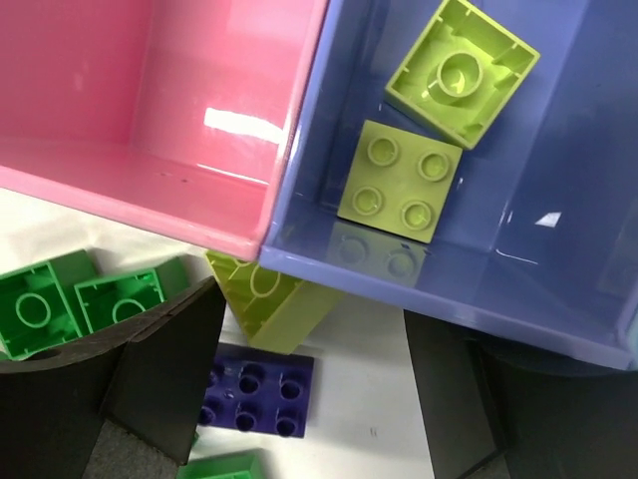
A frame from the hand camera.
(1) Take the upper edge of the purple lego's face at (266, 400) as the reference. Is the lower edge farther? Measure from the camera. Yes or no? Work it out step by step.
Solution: Normal (right, down, forward): x=-0.07, y=0.10, z=-0.99
Result: yes
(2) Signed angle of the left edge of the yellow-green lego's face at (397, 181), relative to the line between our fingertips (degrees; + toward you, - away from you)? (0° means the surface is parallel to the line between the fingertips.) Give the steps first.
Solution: Normal (right, down, forward): x=-0.10, y=0.15, z=-0.98
Line between the fingertips: x=1.00, y=0.00, z=-0.03
Result: -4
